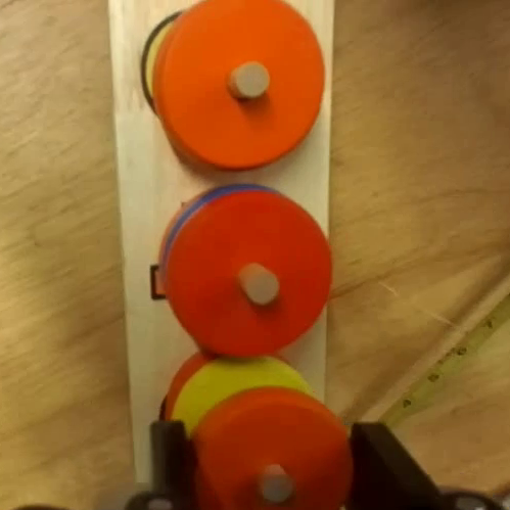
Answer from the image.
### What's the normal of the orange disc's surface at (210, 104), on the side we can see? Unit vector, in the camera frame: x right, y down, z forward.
[0.17, 0.25, -0.95]

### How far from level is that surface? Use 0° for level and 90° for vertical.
10 degrees

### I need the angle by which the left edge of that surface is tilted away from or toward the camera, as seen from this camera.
7 degrees toward the camera

